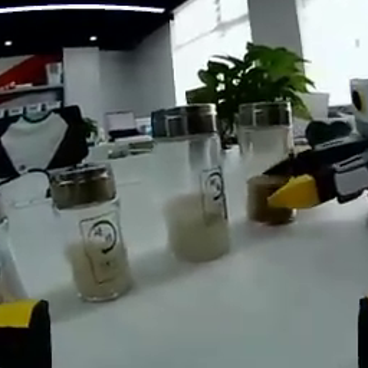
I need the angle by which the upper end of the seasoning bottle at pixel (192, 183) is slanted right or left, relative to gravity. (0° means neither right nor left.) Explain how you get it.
Ends: upper (182, 106); lower (203, 261)
Axis, lower to upper (right, down, forward): x=-0.13, y=-0.97, z=-0.18
Up: x=-0.11, y=-0.97, z=-0.20
Result: 2 degrees left.
